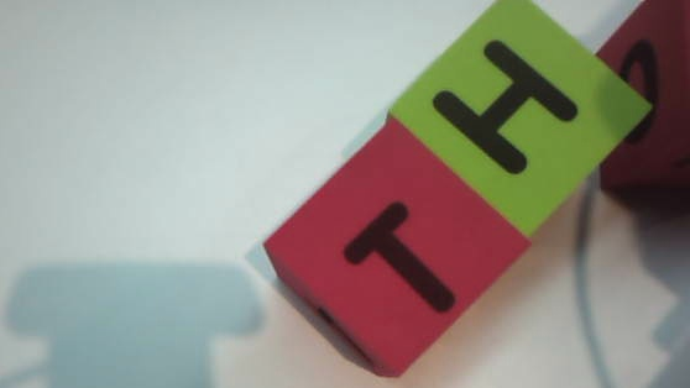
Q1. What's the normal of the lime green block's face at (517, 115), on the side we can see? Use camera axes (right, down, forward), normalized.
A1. [0.04, -0.30, -0.95]

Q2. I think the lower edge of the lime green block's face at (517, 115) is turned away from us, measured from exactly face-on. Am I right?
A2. no

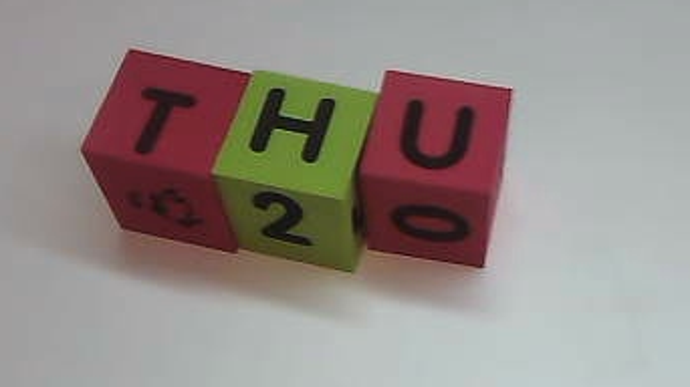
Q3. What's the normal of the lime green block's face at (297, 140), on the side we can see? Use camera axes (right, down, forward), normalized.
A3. [-0.09, -0.60, -0.80]

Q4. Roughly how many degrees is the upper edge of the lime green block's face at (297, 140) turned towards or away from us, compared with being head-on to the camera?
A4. 40° away

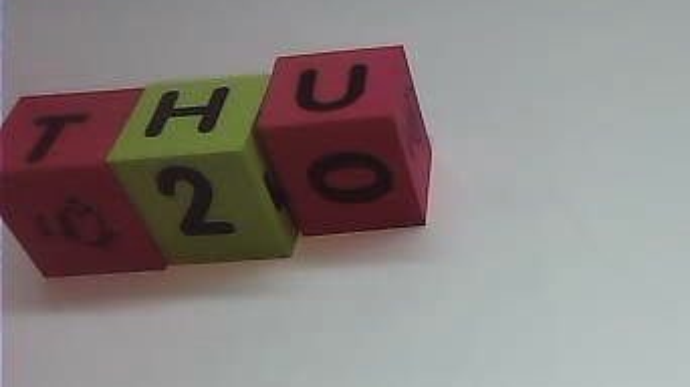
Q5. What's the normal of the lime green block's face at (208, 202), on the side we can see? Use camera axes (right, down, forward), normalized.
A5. [-0.14, 0.60, -0.79]

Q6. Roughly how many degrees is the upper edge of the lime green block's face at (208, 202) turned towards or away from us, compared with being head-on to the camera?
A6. 39° towards

